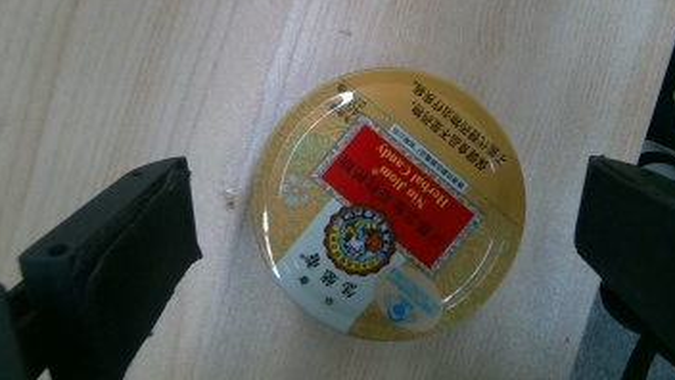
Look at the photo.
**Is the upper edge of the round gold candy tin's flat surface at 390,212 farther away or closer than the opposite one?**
closer

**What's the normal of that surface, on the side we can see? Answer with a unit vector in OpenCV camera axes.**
[-0.03, 0.10, -0.99]

